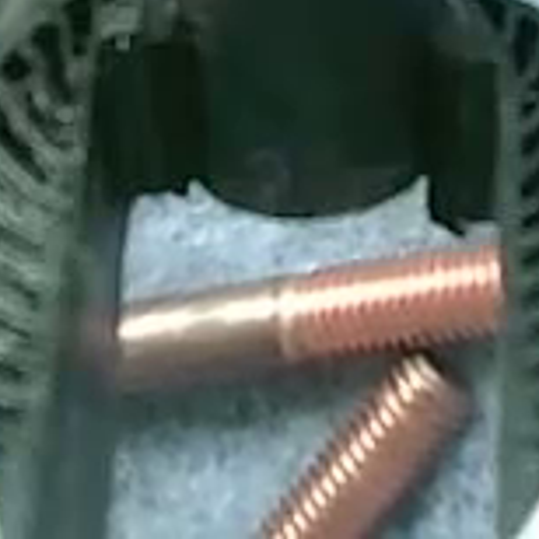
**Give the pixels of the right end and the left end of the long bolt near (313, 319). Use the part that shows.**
(504, 288) and (118, 351)

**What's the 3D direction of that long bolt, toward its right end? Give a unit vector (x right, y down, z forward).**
(0.92, -0.14, -0.36)

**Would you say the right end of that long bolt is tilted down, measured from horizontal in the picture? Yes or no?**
no

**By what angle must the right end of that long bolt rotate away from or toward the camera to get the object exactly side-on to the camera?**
turn it away from the camera by 20°

